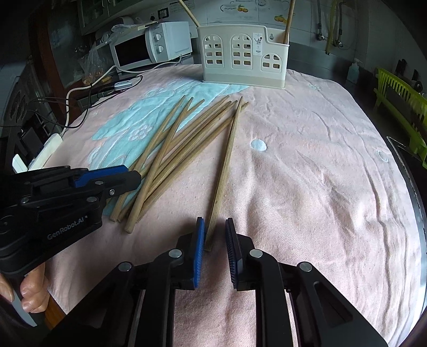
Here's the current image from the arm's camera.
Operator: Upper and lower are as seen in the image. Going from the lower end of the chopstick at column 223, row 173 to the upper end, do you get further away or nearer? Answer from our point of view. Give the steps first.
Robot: Ends: upper column 240, row 96; lower column 205, row 250
Axis, lower to upper (right, down, forward): (0.21, -0.76, 0.61)
Result: Further away.
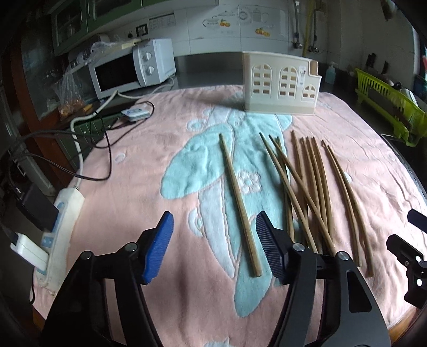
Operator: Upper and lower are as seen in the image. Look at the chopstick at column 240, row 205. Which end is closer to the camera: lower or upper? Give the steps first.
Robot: Ends: lower column 258, row 276; upper column 220, row 133
Axis, upper to lower (right, down, forward): (0.13, 0.70, -0.70)
Result: Lower.
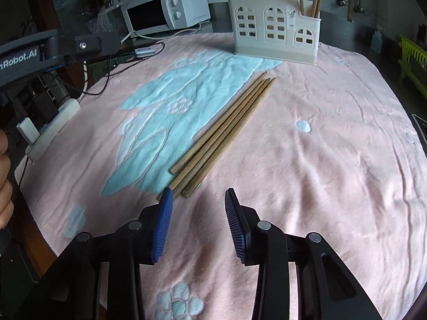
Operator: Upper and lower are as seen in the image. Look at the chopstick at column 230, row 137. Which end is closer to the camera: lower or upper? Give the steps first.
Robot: Ends: lower column 183, row 196; upper column 274, row 77
Axis, upper to lower (right, down, forward): (-0.55, 0.70, -0.45)
Result: Lower.
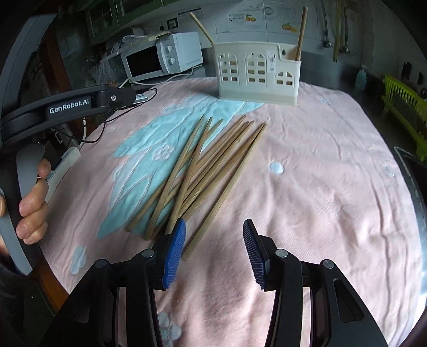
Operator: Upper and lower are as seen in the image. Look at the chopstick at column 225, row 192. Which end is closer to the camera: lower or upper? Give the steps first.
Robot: Ends: lower column 183, row 260; upper column 265, row 123
Axis, upper to lower (right, down, forward): (-0.48, 0.69, -0.54)
Result: Lower.
